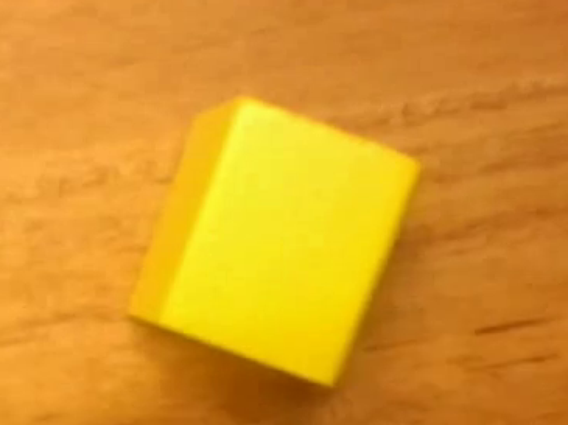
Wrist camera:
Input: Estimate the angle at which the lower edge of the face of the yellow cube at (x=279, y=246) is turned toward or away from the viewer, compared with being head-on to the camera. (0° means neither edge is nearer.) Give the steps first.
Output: Normal (right, down, forward): (0.13, -0.07, -0.99)
Result: 3° toward
